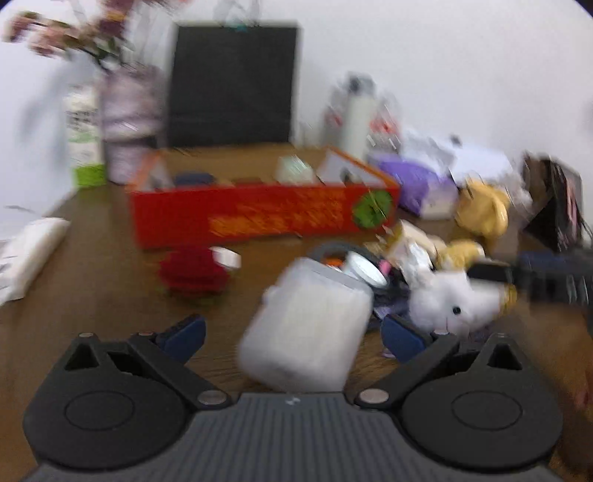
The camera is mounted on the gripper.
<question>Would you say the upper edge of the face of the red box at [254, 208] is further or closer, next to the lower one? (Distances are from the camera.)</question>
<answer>Closer.</answer>
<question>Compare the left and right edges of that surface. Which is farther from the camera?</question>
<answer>Right.</answer>
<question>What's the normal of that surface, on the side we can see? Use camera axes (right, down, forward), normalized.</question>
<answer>x=0.30, y=0.53, z=-0.80</answer>
